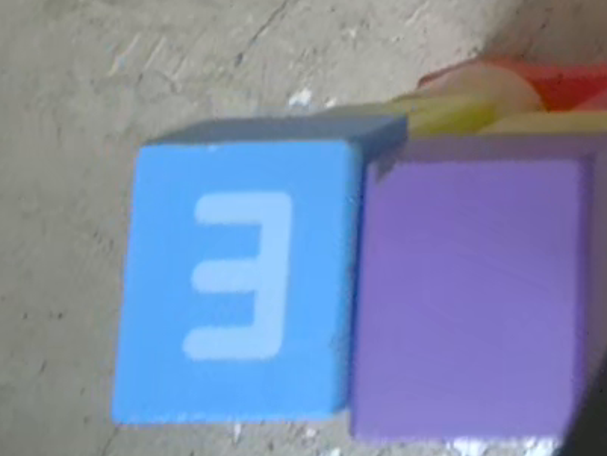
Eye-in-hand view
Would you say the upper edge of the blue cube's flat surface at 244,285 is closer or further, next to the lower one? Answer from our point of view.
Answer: closer
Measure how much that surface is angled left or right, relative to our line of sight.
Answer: 34° left
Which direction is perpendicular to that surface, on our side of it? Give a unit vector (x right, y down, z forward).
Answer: [-0.51, 0.23, -0.83]
